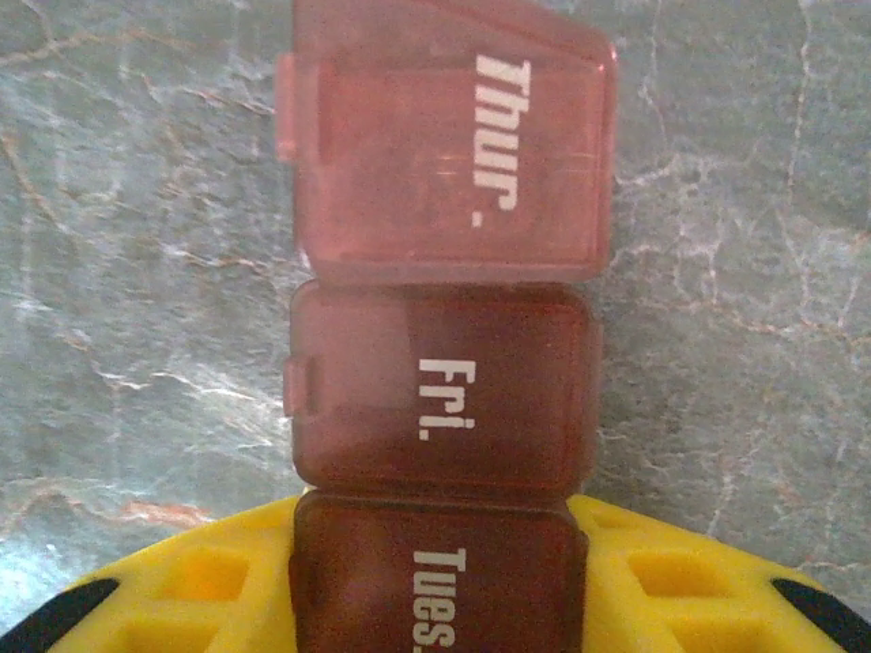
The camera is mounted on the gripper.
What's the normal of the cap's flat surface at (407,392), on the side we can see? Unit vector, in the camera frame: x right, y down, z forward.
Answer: [-0.15, 0.14, -0.98]
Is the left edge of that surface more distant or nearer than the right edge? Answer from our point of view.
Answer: more distant
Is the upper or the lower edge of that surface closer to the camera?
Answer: upper
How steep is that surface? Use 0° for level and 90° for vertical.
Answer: 3°
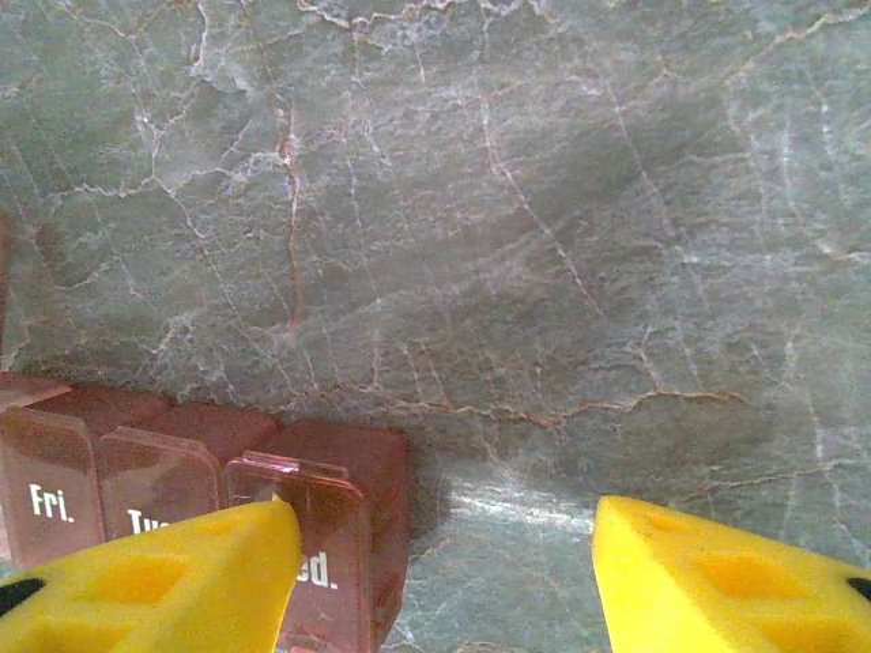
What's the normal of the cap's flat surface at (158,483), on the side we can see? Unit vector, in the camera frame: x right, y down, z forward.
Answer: [-0.29, 0.18, -0.94]
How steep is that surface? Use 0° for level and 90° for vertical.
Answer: 3°
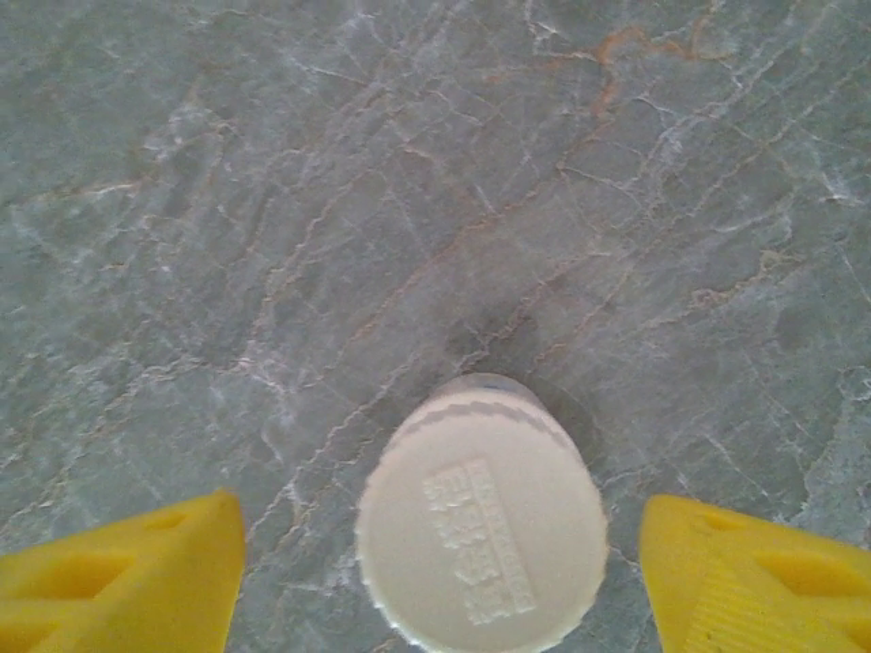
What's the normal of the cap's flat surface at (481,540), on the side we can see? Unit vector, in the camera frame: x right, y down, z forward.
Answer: [-0.12, -0.09, -0.99]
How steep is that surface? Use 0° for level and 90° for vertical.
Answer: 4°
